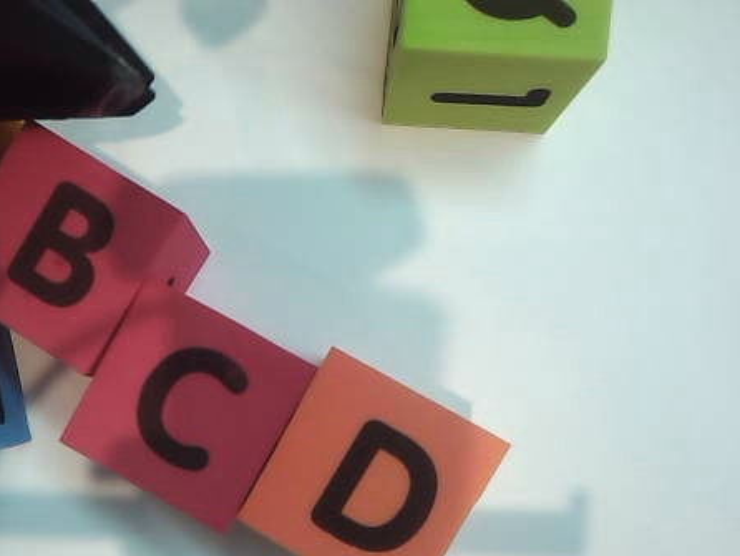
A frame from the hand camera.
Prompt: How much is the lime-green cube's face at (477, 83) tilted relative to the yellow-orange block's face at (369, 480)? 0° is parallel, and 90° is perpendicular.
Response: 89°.

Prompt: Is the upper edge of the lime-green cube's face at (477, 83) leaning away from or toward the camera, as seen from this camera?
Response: Toward.

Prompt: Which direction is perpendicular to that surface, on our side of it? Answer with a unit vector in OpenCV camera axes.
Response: x=-0.09, y=0.98, z=-0.18

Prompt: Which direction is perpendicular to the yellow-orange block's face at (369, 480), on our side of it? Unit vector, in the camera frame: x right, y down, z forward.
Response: x=0.08, y=-0.15, z=-0.99

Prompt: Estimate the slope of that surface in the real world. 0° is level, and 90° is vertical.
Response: 1°.

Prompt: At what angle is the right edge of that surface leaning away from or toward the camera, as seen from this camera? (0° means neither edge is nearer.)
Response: 4° away.

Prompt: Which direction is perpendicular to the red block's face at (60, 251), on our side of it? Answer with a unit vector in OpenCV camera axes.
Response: x=0.08, y=-0.15, z=-0.99

